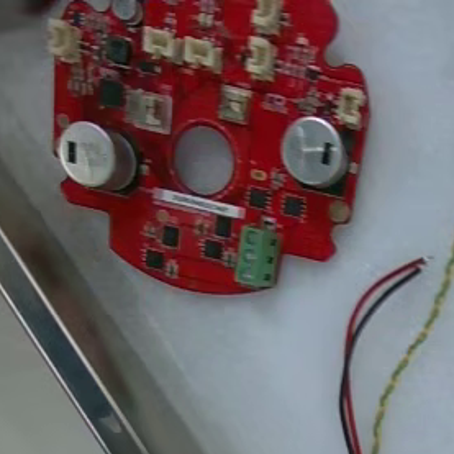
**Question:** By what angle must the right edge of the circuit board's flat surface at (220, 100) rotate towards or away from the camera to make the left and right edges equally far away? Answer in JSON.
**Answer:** {"turn": "away", "degrees": 17}

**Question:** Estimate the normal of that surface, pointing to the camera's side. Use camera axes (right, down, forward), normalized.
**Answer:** [-0.28, -0.01, -0.96]

